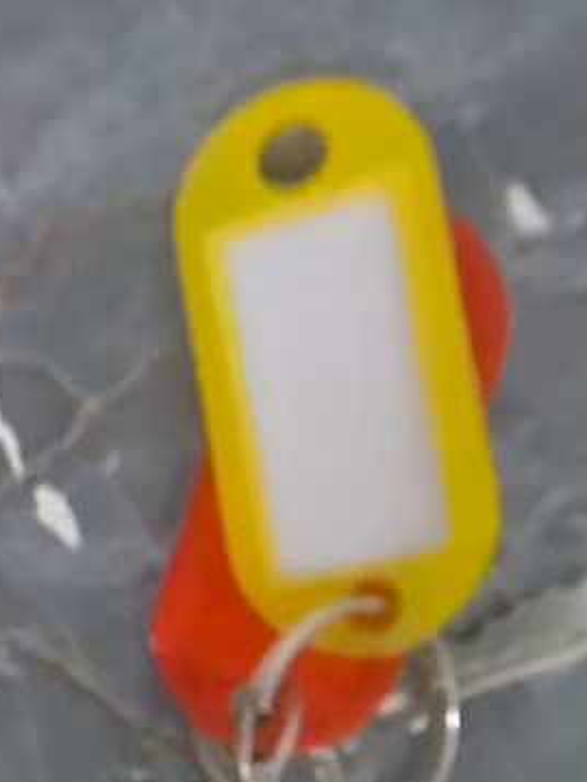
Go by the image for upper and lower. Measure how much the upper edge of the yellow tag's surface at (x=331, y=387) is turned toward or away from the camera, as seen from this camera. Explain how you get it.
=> Normal (right, down, forward): (-0.03, -0.25, -0.97)
Result: 14 degrees away from the camera
